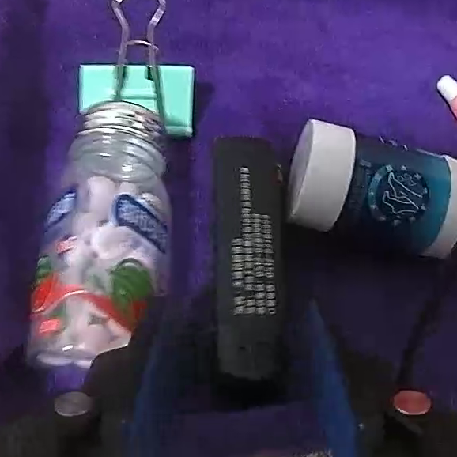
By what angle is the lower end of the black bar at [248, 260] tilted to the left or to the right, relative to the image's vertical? left by 2°
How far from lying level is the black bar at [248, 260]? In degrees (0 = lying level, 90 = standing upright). 0°
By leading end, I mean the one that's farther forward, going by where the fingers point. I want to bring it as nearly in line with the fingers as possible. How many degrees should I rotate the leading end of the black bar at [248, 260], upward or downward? turn it down by 45°
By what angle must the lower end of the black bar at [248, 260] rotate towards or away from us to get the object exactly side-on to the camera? turn it away from us by 23°
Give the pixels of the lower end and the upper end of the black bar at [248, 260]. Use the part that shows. [244, 383] and [251, 137]
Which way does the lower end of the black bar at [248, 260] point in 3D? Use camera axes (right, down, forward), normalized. x=-0.04, y=0.91, z=-0.42
